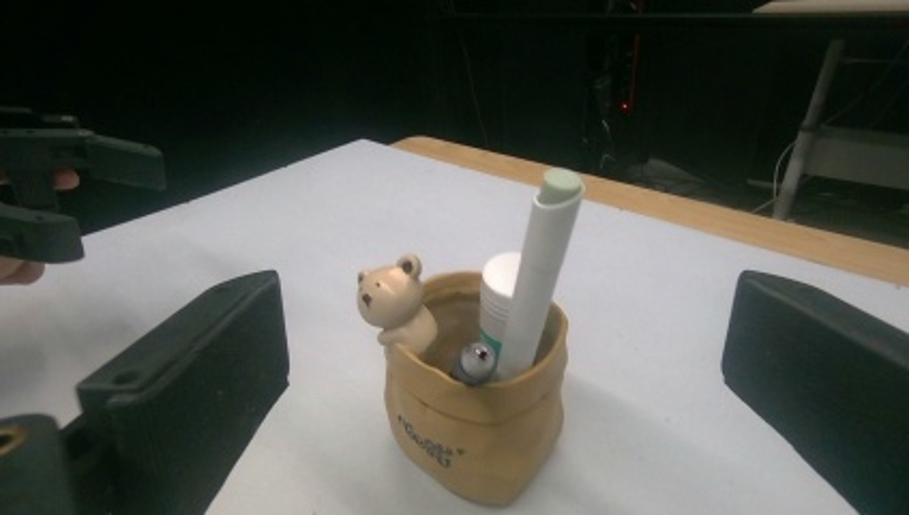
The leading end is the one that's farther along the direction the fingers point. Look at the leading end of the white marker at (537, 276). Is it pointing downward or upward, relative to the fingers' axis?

down

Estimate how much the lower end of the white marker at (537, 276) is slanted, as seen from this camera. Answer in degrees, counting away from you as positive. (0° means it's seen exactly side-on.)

45

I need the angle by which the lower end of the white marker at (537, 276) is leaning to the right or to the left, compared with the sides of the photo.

left by 14 degrees

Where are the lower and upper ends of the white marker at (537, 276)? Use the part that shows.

(510, 382) and (564, 170)

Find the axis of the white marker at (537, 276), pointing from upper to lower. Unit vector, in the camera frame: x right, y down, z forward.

[-0.06, 0.74, 0.66]

